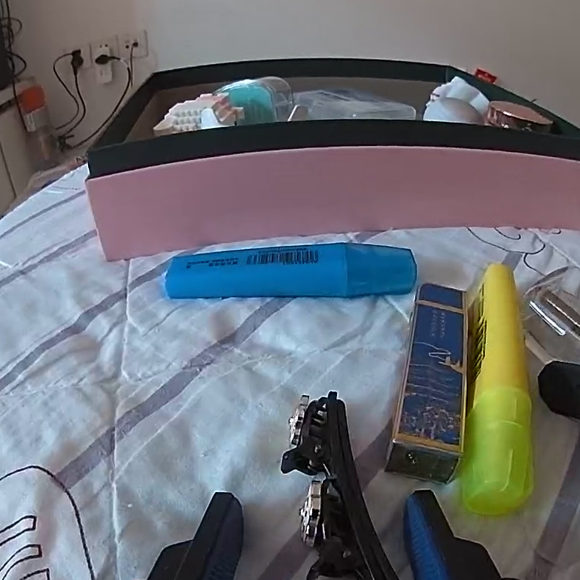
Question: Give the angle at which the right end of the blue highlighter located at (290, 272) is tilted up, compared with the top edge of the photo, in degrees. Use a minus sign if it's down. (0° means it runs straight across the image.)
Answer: 2

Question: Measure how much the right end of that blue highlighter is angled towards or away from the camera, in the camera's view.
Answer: towards by 3°

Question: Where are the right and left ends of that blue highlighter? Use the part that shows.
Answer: (417, 271) and (164, 279)

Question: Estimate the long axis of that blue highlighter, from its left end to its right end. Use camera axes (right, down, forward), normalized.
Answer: [1.00, -0.03, -0.04]

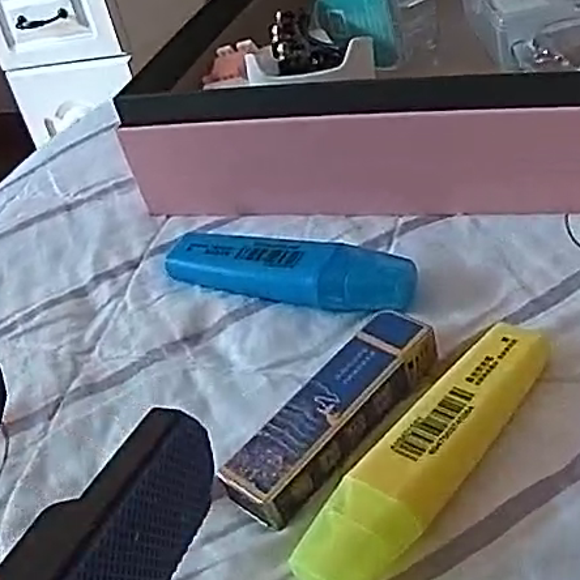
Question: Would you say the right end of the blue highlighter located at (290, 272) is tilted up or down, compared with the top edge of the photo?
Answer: down

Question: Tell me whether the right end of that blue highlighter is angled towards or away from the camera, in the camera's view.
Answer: towards

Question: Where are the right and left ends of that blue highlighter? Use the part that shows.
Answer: (416, 289) and (165, 252)

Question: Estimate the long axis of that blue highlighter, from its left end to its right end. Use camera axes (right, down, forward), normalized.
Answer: [0.84, 0.13, -0.52]

